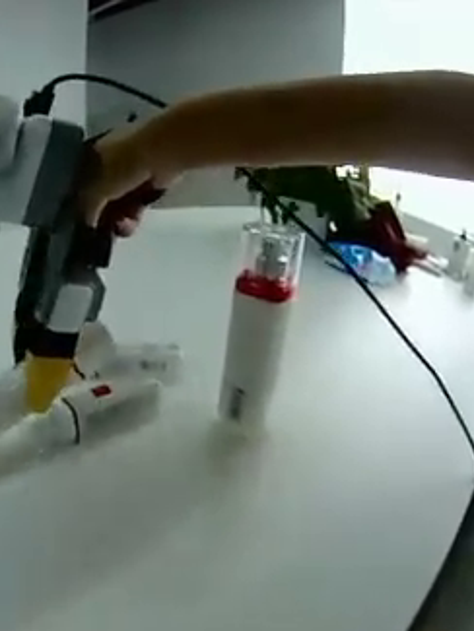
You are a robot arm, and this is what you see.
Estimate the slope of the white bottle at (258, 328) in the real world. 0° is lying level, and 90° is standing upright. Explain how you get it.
Ends: upper (273, 225); lower (239, 430)
Axis, lower to upper (right, down, forward): x=0.14, y=-0.94, z=-0.30
Up: x=0.14, y=-0.92, z=-0.37
Result: 85°
